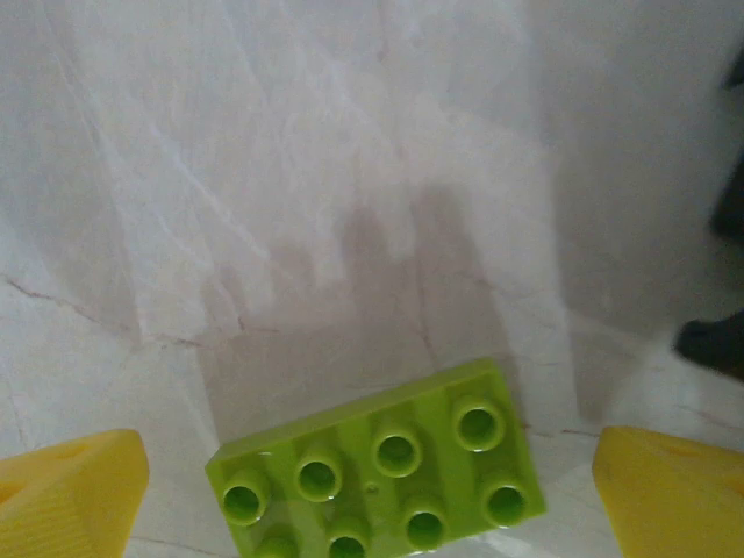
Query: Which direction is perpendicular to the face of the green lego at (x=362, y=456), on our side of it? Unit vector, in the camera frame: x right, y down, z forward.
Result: x=-0.06, y=0.07, z=-1.00
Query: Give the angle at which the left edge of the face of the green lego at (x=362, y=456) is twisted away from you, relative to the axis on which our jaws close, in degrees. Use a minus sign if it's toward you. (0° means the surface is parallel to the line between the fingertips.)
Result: 4
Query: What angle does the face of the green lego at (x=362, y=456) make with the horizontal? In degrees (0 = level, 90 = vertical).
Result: 2 deg
